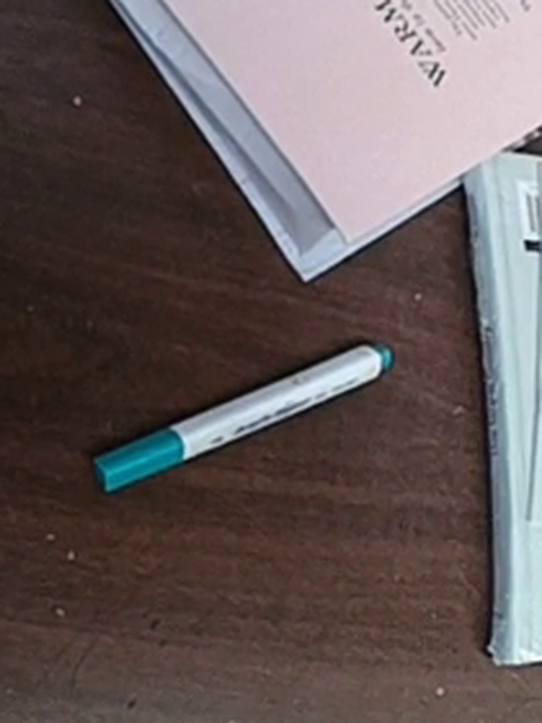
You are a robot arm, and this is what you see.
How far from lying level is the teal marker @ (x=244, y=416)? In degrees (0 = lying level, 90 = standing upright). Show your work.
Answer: Ends: left (x=98, y=478); right (x=390, y=351)
Axis, right to left (right, down, forward): [-0.83, 0.34, -0.43]
Up: [0.37, -0.22, -0.90]
Result: 1°
